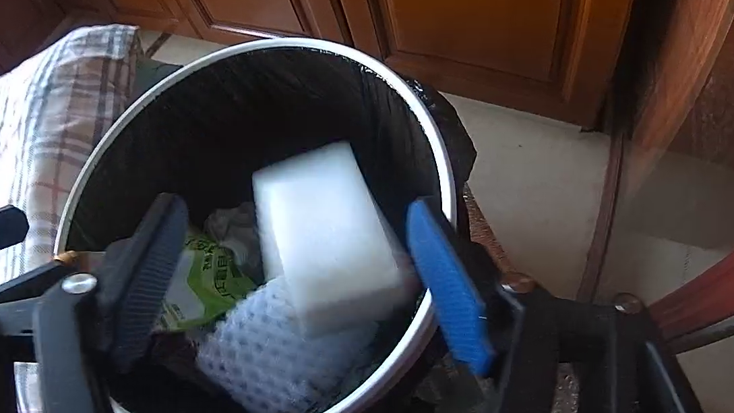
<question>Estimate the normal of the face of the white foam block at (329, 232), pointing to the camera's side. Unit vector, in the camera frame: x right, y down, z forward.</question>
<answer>x=-0.13, y=-0.50, z=-0.86</answer>
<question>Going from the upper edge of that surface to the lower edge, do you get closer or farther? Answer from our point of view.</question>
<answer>closer</answer>
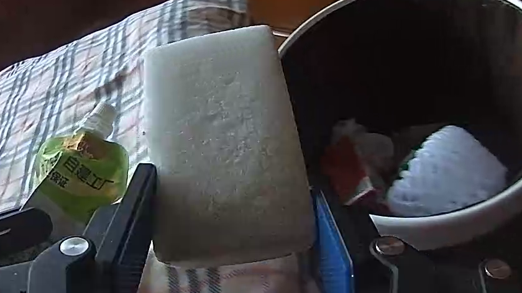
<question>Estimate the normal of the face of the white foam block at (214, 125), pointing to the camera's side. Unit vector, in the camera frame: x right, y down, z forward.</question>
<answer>x=-0.14, y=-0.38, z=-0.91</answer>
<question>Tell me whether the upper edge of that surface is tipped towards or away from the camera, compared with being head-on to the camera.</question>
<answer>away from the camera</answer>
